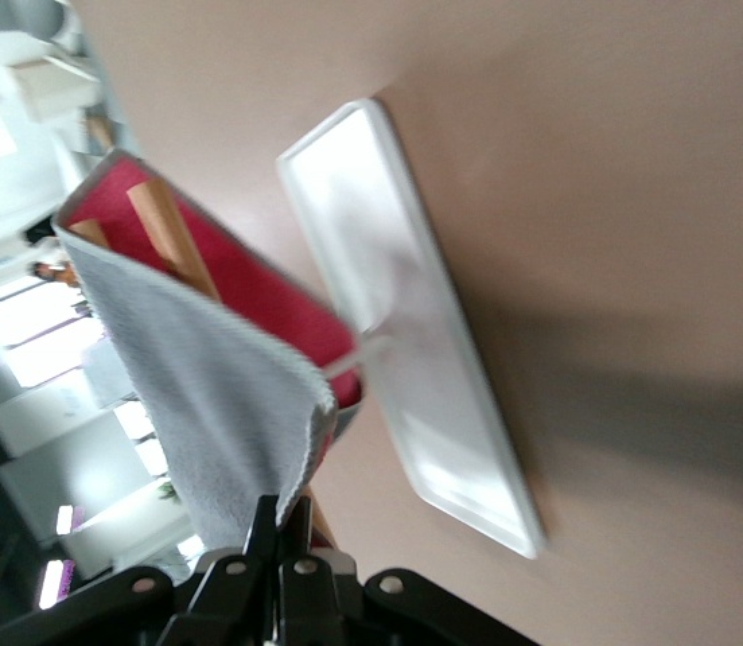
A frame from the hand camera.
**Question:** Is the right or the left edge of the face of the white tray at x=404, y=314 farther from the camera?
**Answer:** left

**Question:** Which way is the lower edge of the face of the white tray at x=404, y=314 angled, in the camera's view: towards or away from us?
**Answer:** away

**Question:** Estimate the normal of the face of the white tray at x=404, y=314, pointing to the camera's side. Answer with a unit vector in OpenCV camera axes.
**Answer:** (-0.79, 0.44, -0.43)

